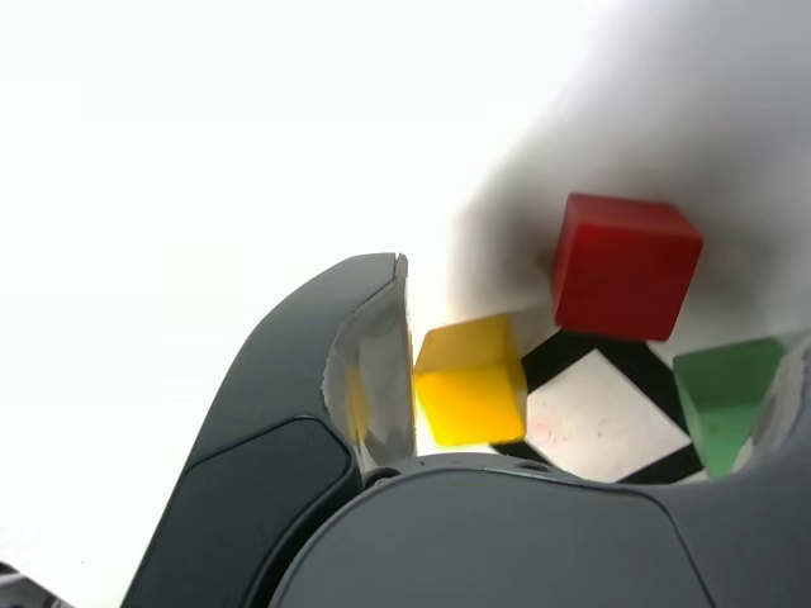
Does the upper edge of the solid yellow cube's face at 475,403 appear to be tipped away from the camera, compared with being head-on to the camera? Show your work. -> Normal (right, down, forward): x=-0.22, y=0.43, z=-0.87
Result: nope
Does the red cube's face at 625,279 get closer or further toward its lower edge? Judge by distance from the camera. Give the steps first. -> Normal (right, down, forward): x=-0.21, y=0.46, z=-0.87
Result: further
